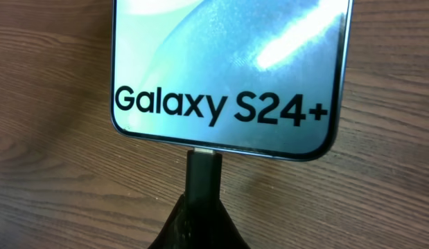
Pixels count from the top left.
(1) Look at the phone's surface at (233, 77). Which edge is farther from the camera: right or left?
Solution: The left edge.
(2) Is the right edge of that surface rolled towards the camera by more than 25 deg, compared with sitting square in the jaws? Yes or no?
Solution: No.
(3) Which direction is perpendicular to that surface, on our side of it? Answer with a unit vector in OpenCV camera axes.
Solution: x=-0.25, y=0.08, z=-0.96
